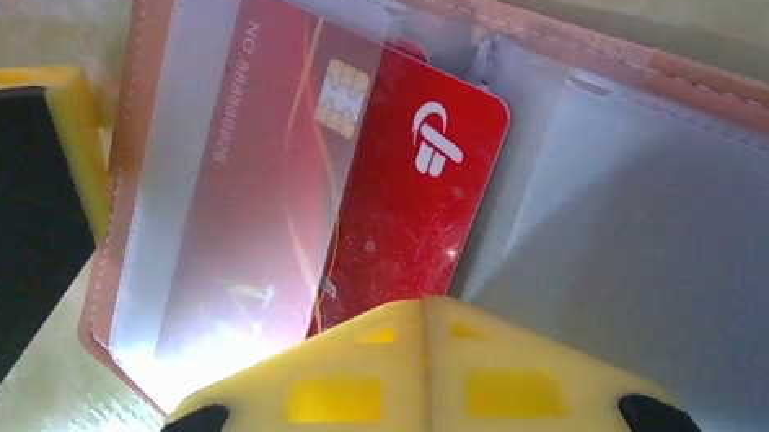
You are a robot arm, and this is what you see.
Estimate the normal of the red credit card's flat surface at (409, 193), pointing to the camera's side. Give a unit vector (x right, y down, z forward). x=-0.50, y=0.24, z=-0.83
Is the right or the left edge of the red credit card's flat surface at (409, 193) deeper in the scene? Left.
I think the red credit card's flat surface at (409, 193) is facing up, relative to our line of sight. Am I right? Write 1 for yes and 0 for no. 0
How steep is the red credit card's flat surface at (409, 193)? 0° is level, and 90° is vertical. 3°.
